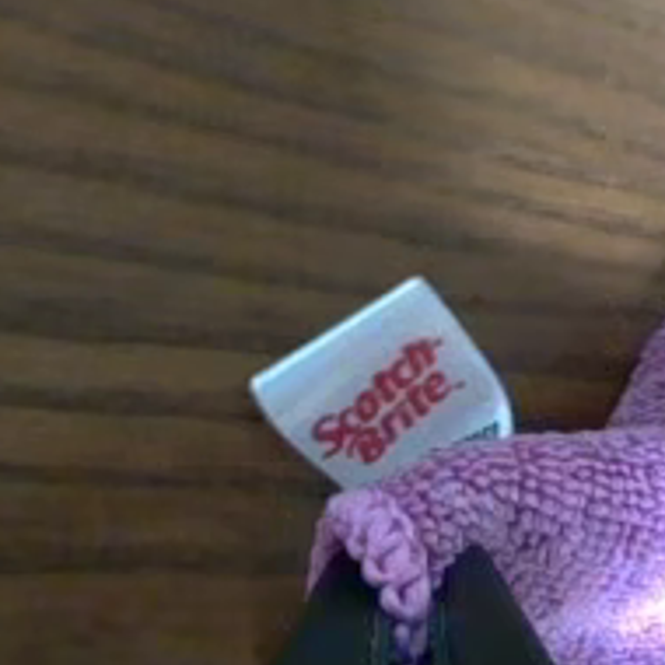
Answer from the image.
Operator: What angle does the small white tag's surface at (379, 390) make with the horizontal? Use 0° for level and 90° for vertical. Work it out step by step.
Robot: Normal (right, down, forward): [0.57, -0.03, -0.82]
Up: [0.58, 0.00, -0.81]
Result: 2°
